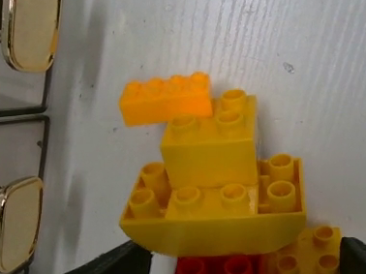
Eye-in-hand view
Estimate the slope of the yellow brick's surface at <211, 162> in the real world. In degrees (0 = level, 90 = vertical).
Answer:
20 degrees
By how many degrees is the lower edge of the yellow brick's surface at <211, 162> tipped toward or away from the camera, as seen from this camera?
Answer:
30 degrees away from the camera
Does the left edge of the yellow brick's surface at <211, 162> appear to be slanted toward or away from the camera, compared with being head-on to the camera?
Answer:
away from the camera
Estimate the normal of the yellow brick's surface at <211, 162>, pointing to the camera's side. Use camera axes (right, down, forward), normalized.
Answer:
[-0.20, 0.44, -0.87]
